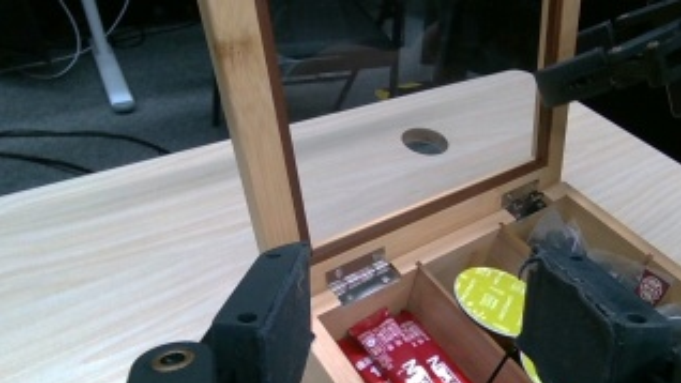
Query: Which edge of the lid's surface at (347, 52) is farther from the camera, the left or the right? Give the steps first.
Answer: Normal (right, down, forward): [0.59, 0.24, -0.77]
Result: right
